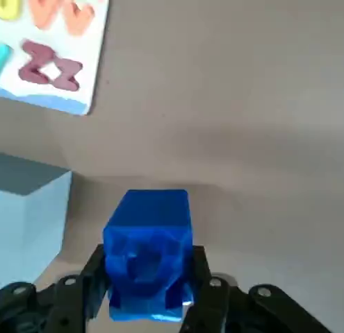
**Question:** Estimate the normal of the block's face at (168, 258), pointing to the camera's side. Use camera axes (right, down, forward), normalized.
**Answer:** x=0.08, y=-0.02, z=-1.00

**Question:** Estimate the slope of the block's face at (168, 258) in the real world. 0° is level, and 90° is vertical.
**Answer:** 15 degrees

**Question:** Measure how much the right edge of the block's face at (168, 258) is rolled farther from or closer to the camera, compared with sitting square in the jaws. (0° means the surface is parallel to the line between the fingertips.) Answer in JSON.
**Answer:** {"direction": "farther", "degrees": 4}

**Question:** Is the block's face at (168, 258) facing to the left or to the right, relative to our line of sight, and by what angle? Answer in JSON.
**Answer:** {"direction": "right", "degrees": 4}

